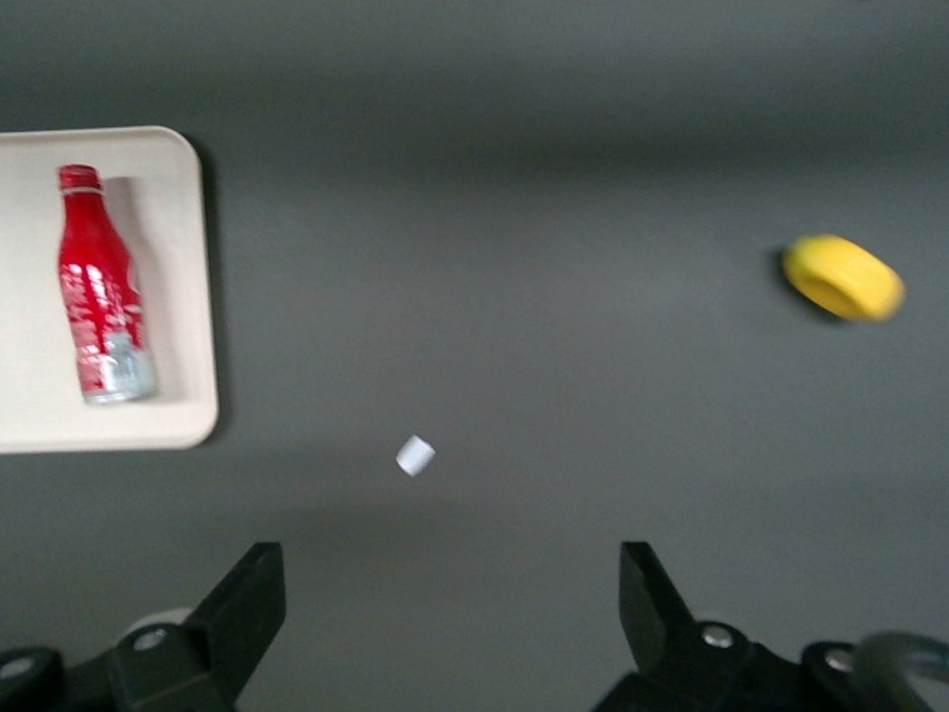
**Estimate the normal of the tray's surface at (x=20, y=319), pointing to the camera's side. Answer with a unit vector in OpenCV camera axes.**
(-0.03, 0.05, -1.00)

